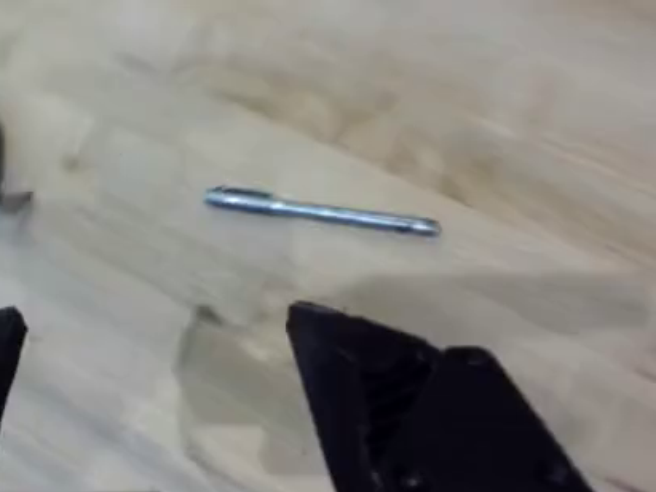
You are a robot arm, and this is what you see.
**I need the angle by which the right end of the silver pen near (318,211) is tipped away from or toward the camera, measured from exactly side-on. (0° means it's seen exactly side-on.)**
Toward by 1 degree.

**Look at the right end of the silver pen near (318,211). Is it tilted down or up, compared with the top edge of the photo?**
Down.

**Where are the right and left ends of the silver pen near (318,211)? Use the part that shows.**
(441,230) and (206,195)

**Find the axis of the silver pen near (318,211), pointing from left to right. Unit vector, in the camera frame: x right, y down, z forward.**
x=0.98, y=0.17, z=0.00

